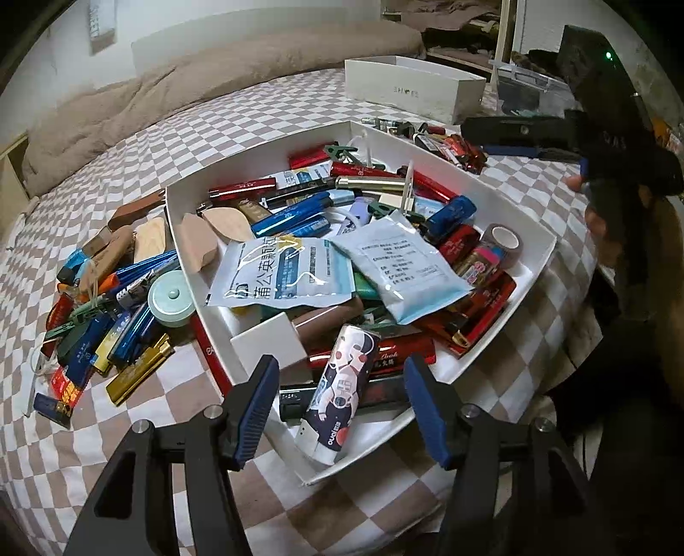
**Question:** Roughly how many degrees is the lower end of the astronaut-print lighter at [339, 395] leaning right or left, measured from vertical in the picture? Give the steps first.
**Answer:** Ends: lower [311, 459]; upper [365, 329]
Result: left by 23 deg

